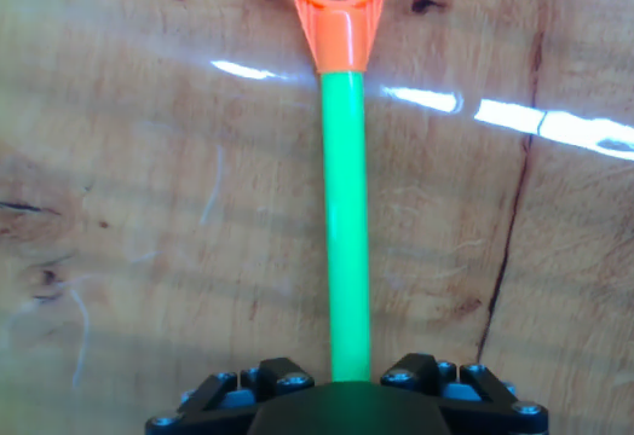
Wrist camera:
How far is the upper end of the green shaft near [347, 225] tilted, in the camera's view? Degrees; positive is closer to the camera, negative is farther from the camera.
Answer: 5
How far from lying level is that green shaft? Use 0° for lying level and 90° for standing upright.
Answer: 10°
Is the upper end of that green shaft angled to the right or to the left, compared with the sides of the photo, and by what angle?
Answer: to the left by 3°
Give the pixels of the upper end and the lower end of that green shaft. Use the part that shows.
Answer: [340, 72] and [354, 380]
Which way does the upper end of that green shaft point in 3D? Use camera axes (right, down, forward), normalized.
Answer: [-0.05, -1.00, -0.06]
